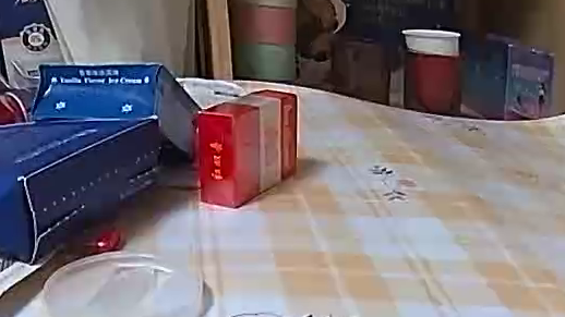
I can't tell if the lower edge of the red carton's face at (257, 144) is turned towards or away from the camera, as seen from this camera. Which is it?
away from the camera
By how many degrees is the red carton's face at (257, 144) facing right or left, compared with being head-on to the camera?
64 deg right
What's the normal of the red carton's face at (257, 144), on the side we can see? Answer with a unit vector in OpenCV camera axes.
[0.90, 0.13, -0.41]
